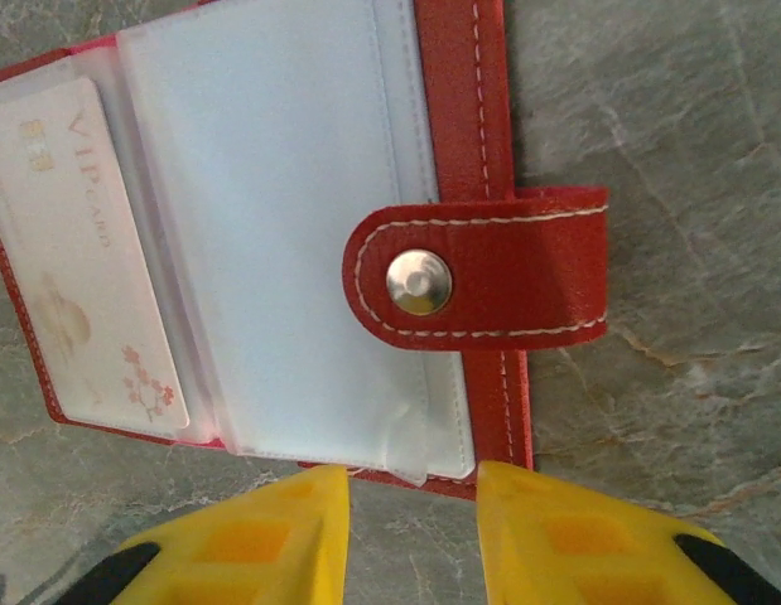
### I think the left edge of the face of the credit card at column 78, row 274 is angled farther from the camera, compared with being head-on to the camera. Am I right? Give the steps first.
Normal (right, down, forward): x=-0.44, y=0.30, z=-0.85
Result: Yep

